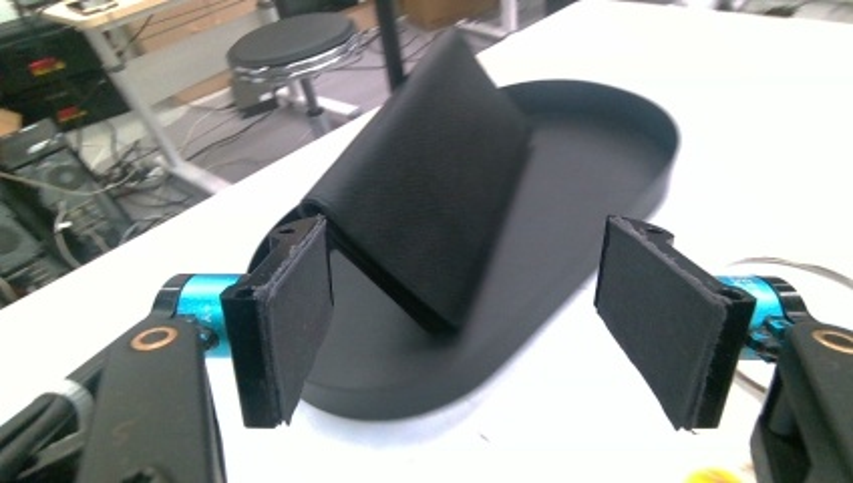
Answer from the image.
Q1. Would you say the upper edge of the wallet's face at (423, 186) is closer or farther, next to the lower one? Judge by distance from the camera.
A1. farther

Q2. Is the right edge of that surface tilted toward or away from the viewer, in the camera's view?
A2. away

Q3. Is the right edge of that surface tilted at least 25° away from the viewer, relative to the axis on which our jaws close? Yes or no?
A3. yes

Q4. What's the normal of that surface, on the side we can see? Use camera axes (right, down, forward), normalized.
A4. (0.68, -0.24, -0.69)

